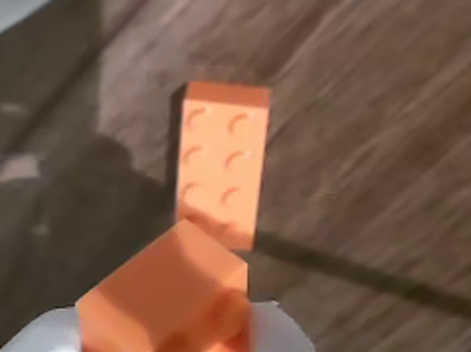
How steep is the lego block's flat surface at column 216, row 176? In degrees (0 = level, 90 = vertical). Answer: 6°
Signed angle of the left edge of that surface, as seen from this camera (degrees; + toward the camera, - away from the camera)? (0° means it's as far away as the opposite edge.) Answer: 2
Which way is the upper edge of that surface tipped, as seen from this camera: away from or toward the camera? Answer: Toward
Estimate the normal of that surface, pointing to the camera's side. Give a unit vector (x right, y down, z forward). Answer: (0.05, 0.49, -0.87)
